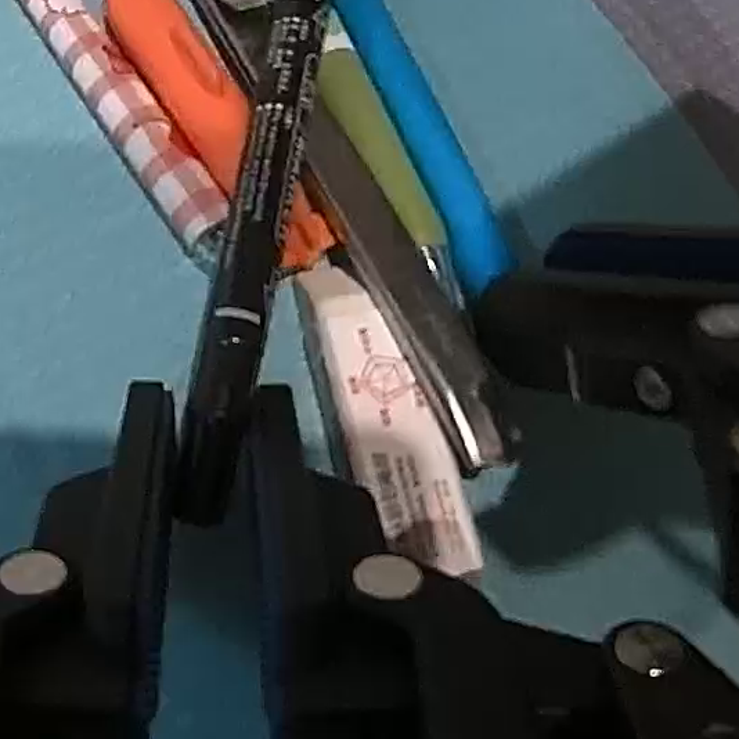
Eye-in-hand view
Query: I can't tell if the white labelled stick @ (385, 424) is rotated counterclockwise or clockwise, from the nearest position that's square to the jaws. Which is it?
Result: CCW
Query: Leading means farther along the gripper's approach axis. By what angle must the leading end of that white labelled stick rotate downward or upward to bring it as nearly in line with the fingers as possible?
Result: Turn it down by 46°
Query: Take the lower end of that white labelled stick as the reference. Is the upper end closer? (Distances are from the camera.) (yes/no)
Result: No
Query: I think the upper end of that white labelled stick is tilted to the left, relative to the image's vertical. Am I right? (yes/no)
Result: Yes
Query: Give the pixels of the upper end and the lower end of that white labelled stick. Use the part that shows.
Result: (313, 266) and (455, 582)
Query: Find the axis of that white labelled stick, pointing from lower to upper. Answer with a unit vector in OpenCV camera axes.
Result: (-0.41, -0.89, 0.21)
